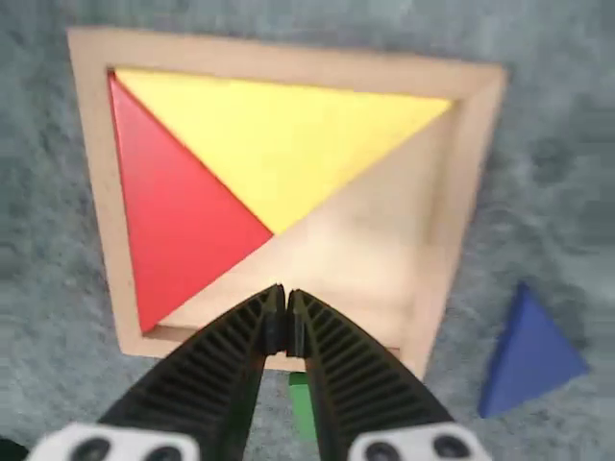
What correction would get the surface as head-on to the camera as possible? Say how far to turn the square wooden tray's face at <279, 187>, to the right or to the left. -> turn it 5° to the right
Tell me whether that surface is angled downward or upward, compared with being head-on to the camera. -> downward
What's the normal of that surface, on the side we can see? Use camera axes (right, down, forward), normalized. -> (-0.02, 0.49, -0.87)
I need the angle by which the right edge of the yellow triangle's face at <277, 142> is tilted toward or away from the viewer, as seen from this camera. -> 7° toward the viewer
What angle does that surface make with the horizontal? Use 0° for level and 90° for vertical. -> 1°
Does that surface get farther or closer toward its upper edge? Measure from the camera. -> closer
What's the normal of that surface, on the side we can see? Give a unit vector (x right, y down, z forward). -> (-0.05, 0.47, -0.88)
